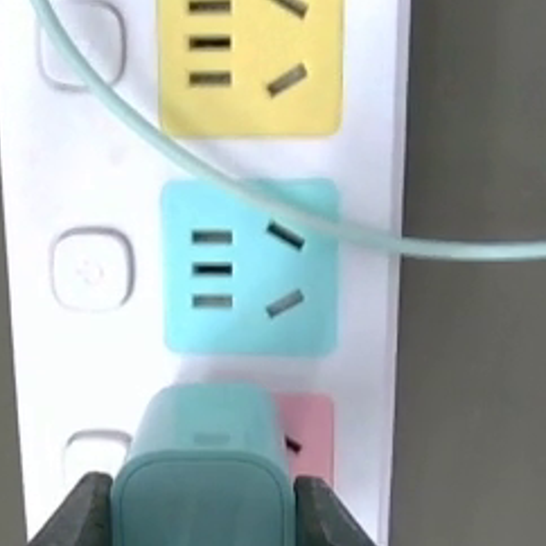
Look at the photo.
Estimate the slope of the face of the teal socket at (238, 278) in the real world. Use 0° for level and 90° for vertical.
5°
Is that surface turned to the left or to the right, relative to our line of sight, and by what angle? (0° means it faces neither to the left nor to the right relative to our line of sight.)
8° left
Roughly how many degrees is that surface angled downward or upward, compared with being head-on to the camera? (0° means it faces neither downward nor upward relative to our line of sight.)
5° down
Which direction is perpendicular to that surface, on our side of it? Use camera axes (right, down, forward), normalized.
x=-0.09, y=0.08, z=-0.99
